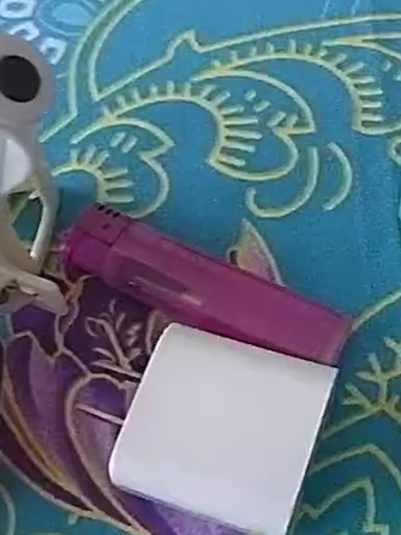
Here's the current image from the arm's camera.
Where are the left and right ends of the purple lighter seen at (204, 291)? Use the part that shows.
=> (68, 228) and (343, 350)
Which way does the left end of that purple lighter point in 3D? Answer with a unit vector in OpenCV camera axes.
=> [-0.89, -0.39, 0.26]
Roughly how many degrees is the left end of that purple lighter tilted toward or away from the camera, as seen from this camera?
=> Away by 15°
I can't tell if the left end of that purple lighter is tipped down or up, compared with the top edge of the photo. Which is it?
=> Up
